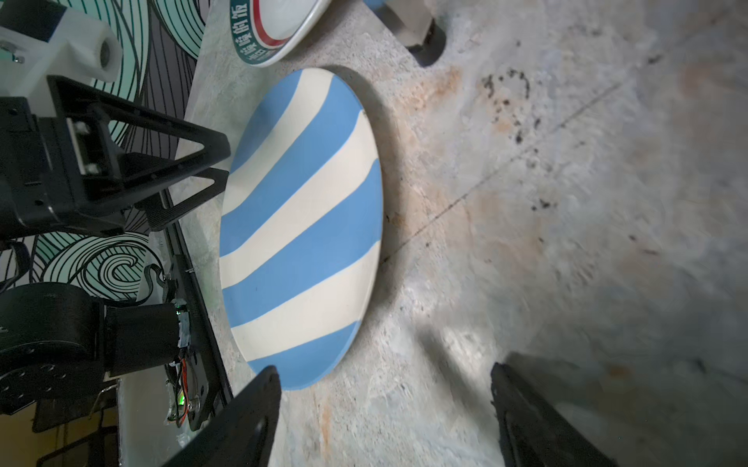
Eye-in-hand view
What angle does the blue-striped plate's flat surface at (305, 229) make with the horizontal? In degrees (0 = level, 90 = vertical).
1°
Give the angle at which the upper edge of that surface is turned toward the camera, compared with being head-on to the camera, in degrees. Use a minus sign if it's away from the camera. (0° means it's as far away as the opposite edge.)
-6
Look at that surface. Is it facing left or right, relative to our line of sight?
Left
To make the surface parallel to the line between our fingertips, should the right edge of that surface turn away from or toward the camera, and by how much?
Turn it away from the camera by 40°
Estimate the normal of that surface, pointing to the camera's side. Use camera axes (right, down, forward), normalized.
x=-0.66, y=-0.05, z=-0.75
